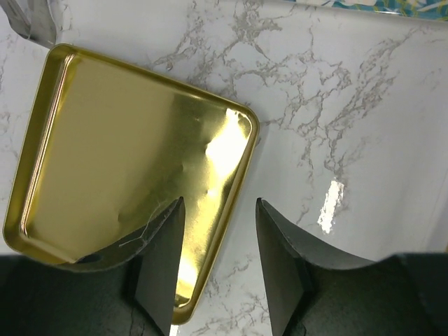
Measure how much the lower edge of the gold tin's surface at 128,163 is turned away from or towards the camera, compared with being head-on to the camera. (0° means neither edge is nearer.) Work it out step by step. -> Normal (right, down, forward): x=-0.19, y=0.09, z=-0.98
Result: away by 5°
